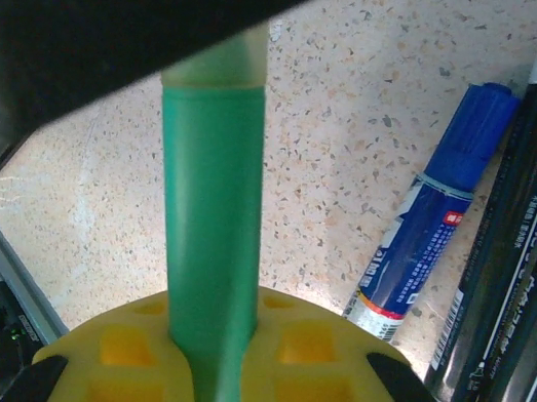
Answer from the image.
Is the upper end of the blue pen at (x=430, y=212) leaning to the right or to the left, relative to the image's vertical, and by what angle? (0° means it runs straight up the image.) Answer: Right by 30°.
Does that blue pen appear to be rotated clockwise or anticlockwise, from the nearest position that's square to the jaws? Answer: Clockwise.
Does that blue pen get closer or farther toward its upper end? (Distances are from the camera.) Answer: Closer.
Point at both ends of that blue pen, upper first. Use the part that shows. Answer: (x=503, y=86) and (x=362, y=328)
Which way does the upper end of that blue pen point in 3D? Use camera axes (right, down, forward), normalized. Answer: x=0.39, y=-0.86, z=-0.32
